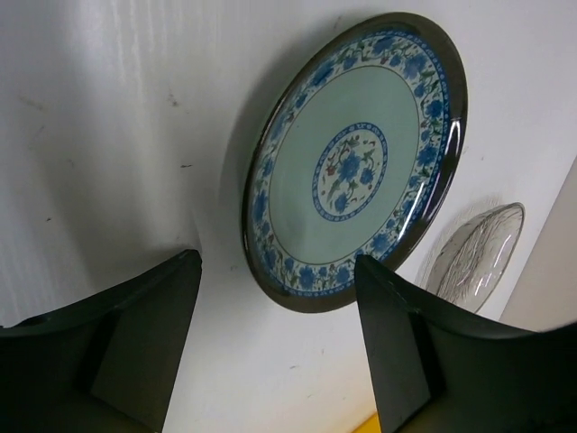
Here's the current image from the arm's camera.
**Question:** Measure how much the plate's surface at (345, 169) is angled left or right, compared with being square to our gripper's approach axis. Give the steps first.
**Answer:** Normal (right, down, forward): [0.58, 0.42, -0.70]
Fingers: [0.01, -0.77, 0.64]
Result: Right by 37 degrees.

